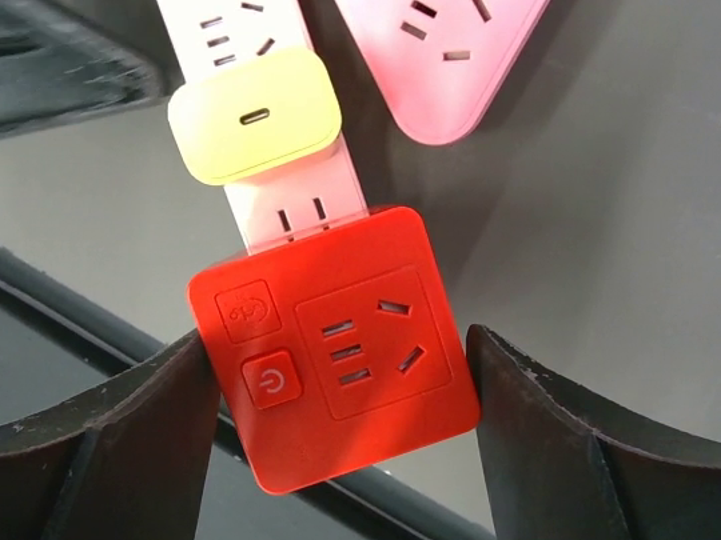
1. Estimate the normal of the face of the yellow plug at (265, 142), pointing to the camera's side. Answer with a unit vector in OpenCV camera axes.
x=-0.08, y=0.09, z=-0.99
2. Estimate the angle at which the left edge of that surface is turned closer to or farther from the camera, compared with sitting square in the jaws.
farther by 5°
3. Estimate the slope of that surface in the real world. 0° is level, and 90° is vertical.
22°
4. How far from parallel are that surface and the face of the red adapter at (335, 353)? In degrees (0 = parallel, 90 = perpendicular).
6°
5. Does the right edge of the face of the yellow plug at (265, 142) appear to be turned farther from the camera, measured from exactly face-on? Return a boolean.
false
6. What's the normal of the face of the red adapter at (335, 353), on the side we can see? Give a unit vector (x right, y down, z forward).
x=0.02, y=0.08, z=-1.00
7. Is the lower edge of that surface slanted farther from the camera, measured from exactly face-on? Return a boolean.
true
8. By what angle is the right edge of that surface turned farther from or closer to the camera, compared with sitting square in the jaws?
0°
